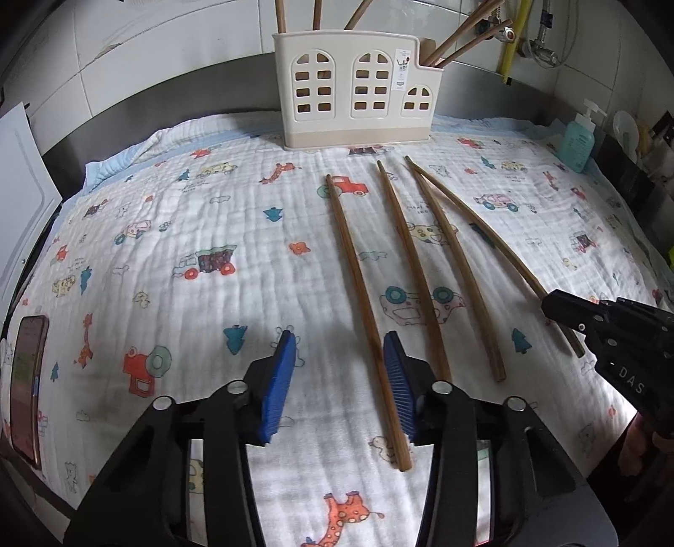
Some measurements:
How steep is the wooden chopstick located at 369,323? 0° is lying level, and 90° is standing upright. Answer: 0 deg
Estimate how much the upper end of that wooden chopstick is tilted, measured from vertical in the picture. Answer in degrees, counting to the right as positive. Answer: -15
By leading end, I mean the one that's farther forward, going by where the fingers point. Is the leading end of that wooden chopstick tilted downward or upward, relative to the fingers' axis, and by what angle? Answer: up by 38 deg
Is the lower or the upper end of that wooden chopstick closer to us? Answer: lower
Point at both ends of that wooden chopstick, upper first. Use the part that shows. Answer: 328,174 and 405,470
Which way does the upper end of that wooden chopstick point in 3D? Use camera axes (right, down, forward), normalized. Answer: (-0.17, -0.80, 0.58)
